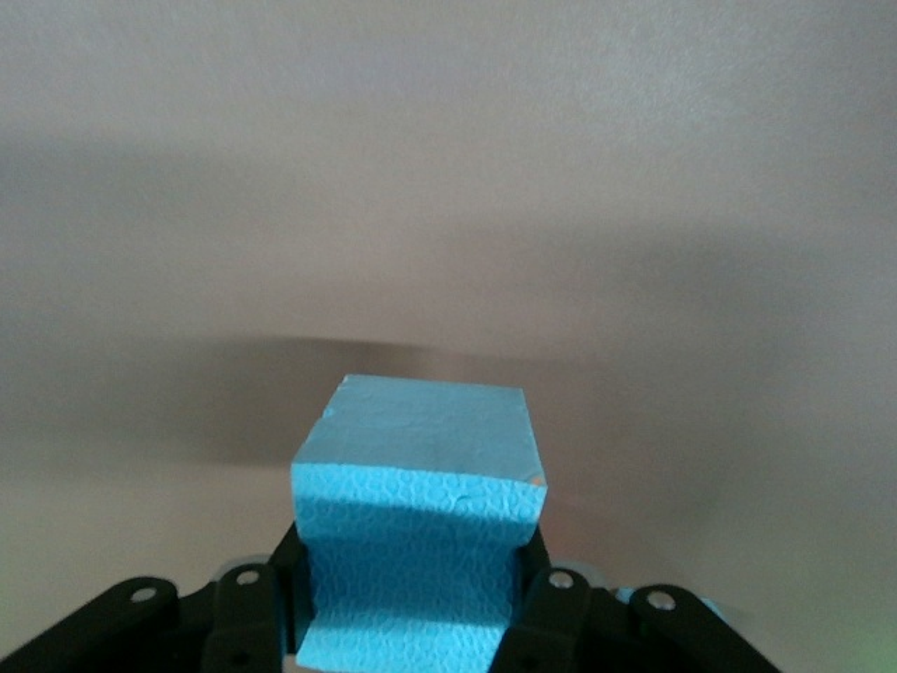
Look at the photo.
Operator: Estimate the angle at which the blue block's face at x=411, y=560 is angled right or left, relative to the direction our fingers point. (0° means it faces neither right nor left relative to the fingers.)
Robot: left by 1 degree
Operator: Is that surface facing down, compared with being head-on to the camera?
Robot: yes
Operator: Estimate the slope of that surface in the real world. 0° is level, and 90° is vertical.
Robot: 8 degrees
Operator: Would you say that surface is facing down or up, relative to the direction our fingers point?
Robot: down
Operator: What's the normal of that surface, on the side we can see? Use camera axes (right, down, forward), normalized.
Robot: (-0.03, 0.27, -0.96)
